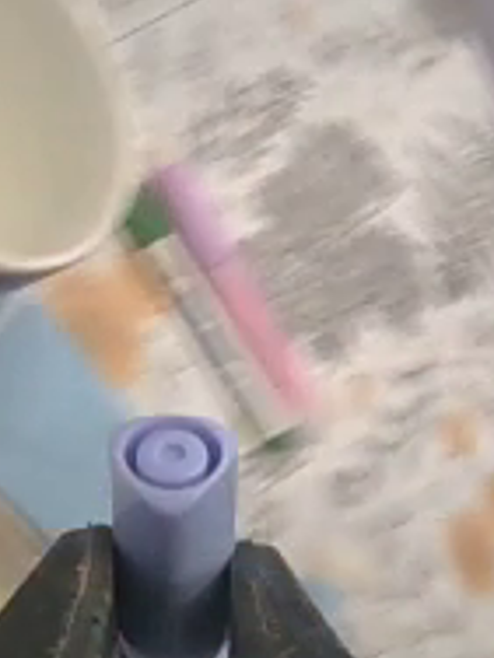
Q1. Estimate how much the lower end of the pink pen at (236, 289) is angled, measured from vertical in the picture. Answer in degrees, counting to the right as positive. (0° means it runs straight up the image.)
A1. 30

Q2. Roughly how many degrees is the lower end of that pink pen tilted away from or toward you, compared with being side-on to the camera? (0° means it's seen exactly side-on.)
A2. away by 16°

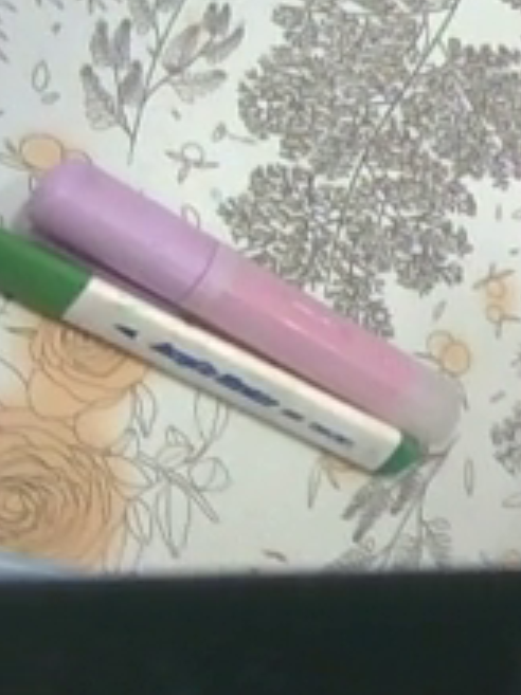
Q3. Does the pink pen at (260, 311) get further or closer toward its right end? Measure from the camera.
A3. further

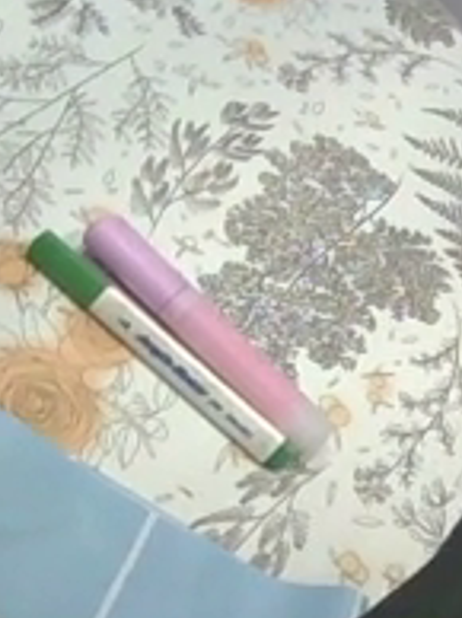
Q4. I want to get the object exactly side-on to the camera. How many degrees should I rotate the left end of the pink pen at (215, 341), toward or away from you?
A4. turn it away from me by 3°

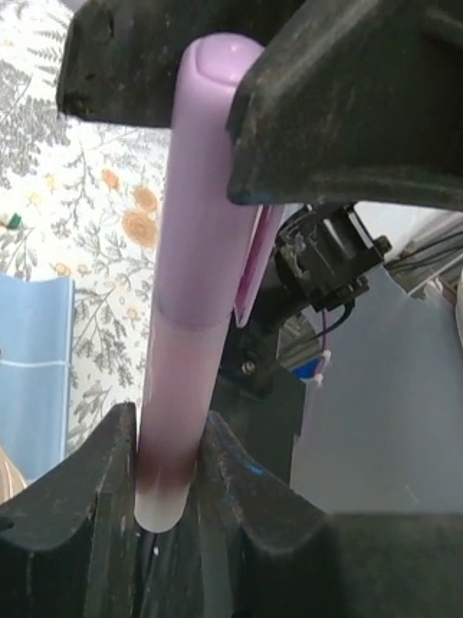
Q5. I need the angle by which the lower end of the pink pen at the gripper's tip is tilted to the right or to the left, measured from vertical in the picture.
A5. left by 7°

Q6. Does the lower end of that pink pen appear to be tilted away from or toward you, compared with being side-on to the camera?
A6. away

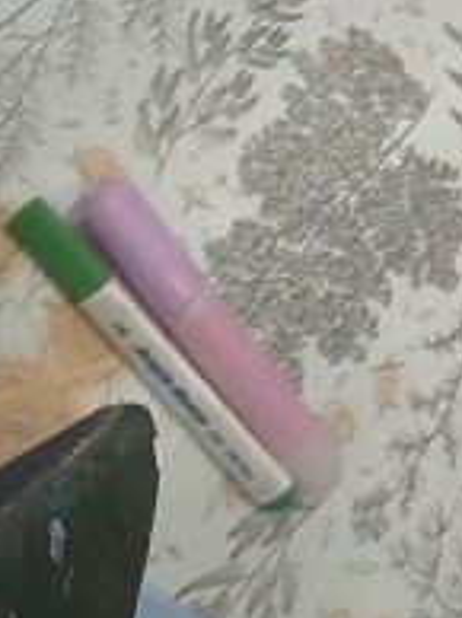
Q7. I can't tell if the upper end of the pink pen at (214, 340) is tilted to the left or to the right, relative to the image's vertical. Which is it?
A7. left

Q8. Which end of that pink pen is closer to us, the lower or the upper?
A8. upper

